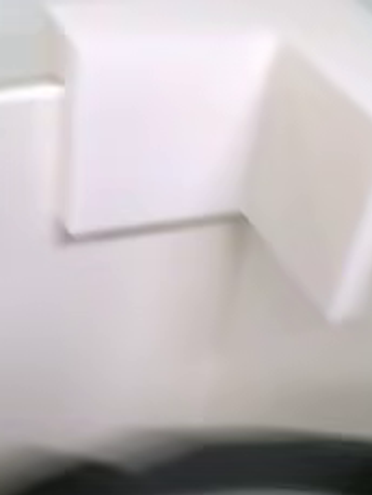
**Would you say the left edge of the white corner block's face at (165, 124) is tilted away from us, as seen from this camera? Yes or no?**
no

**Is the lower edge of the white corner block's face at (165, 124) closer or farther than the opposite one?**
farther

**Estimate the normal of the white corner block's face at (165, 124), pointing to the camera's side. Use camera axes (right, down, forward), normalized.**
[0.16, 0.70, -0.70]

